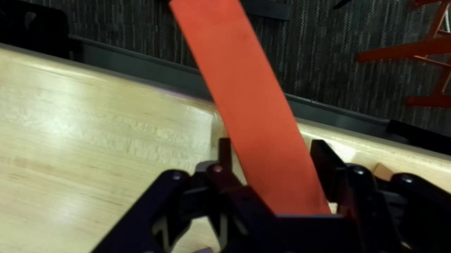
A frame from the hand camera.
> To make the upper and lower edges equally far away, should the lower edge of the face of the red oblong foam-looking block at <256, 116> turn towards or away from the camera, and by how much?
Turn it 5 deg away from the camera.
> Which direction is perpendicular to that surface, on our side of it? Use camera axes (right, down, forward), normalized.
x=0.01, y=-0.05, z=-1.00
